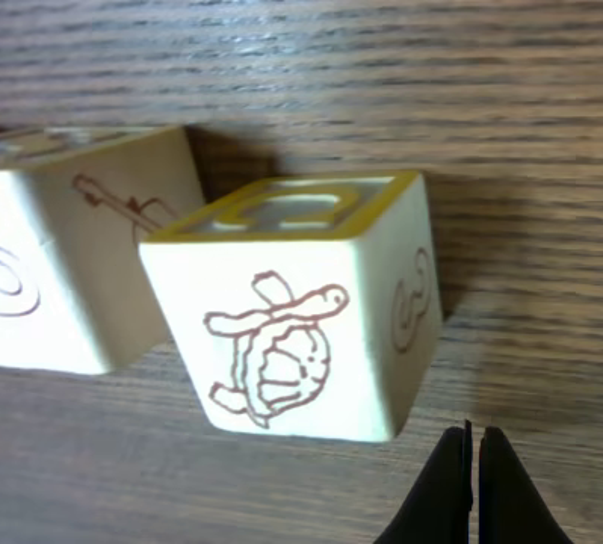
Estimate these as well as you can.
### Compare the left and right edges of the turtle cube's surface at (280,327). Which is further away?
Left

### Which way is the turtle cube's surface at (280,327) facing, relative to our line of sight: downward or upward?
Down

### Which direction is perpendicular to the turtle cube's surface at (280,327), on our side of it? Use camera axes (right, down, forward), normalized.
x=-0.43, y=0.41, z=-0.81

